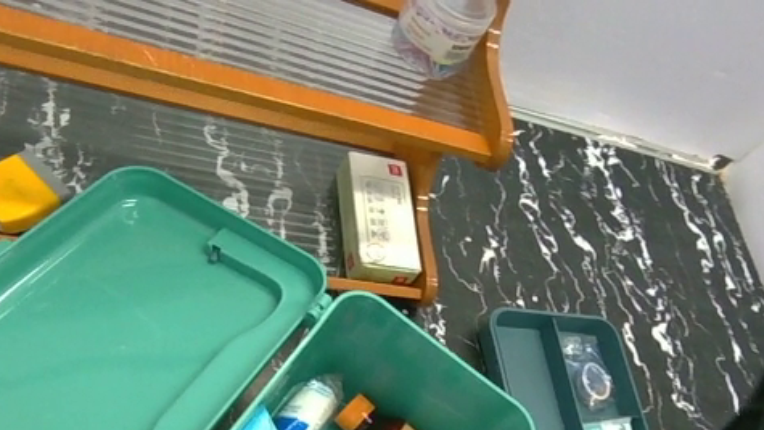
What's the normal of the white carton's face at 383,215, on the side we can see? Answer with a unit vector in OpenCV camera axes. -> (0.34, -0.54, -0.77)
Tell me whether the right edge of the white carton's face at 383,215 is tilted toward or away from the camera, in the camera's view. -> Away from the camera.
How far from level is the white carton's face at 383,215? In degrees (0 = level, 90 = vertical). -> 6°.
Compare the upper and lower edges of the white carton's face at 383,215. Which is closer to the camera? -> The lower edge.
